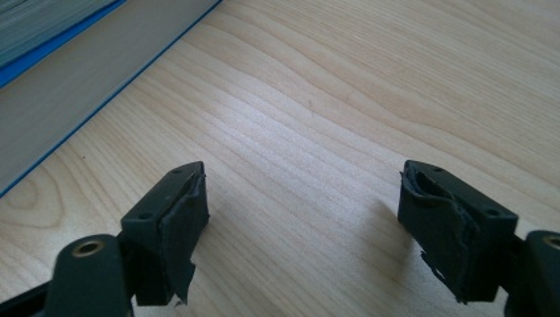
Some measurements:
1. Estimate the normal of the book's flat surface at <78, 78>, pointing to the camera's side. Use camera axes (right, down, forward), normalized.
(0.88, 0.42, -0.23)
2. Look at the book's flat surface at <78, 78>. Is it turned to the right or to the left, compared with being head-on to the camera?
To the right.
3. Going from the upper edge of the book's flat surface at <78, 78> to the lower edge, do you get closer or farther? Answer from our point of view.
Farther.
